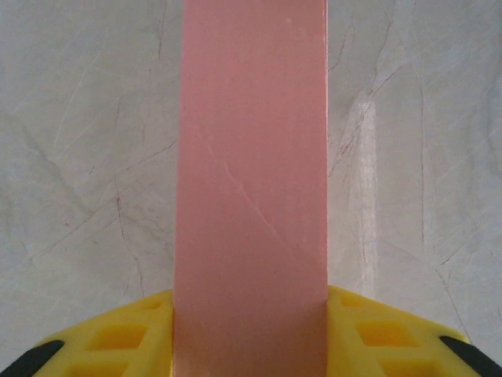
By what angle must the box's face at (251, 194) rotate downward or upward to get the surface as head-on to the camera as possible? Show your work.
Normal (right, down, forward): [0.02, -0.07, -1.00]
Result: turn it downward by 3°
